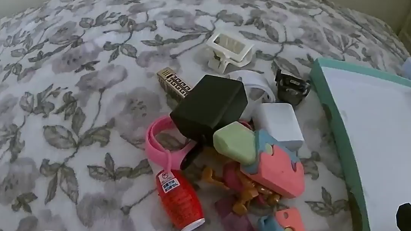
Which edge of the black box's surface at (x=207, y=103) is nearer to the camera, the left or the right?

right

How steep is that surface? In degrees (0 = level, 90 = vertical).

18 degrees

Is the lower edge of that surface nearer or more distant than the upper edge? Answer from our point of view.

nearer

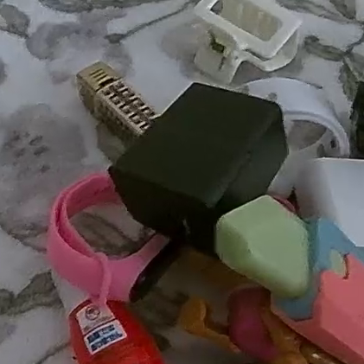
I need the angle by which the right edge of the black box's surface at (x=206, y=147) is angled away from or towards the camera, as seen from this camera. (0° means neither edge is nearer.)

7 degrees towards

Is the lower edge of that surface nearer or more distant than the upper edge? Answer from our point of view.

nearer

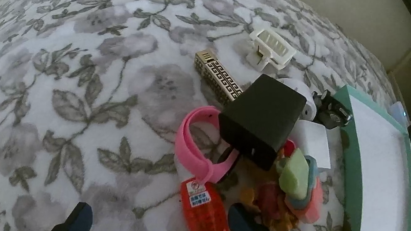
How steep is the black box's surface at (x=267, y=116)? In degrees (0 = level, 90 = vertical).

9 degrees

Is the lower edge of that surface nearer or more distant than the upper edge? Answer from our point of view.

nearer

